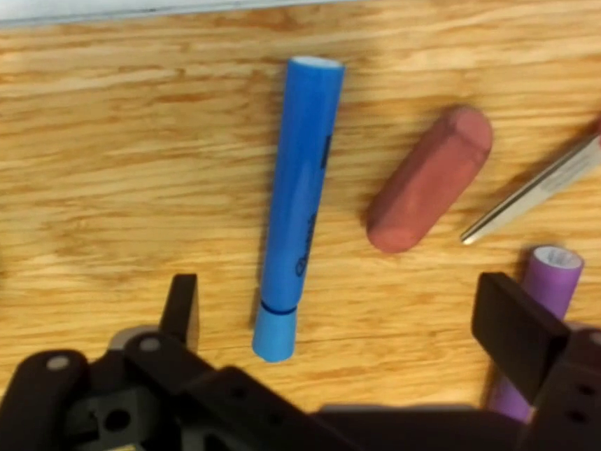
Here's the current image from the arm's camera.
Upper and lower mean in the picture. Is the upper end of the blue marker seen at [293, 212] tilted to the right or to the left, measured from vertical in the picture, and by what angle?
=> to the right by 9°
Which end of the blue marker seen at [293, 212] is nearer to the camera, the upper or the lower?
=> the upper end
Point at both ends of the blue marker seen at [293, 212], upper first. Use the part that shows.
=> [319, 57] and [269, 361]
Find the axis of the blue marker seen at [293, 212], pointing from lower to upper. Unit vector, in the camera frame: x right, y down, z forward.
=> [0.15, -0.87, -0.46]
